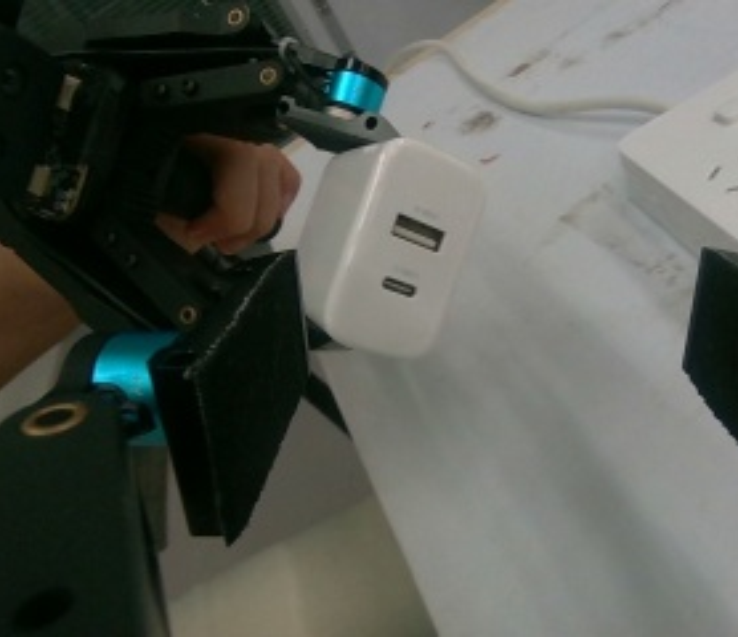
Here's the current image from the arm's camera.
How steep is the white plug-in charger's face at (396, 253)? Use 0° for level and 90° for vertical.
69 deg.
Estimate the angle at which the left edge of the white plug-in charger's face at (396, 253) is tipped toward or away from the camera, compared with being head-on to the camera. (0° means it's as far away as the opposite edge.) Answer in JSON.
{"direction": "toward", "degrees": 14}
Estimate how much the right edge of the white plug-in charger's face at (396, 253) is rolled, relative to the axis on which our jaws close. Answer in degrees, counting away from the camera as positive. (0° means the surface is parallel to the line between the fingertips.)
19
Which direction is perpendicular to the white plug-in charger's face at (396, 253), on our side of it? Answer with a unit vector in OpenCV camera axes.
(0.19, 0.16, -0.97)
